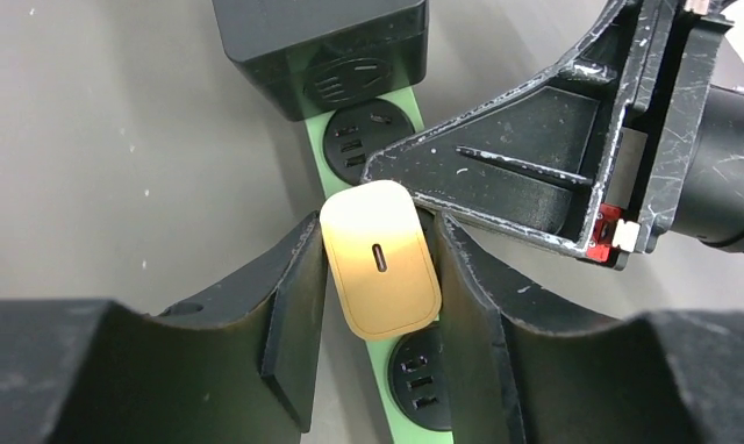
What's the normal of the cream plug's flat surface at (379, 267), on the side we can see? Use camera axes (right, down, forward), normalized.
[-0.02, -0.07, -1.00]

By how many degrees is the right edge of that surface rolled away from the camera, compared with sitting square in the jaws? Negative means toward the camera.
1

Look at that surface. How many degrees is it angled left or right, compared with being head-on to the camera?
0 deg

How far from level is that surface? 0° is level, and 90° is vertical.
24 deg

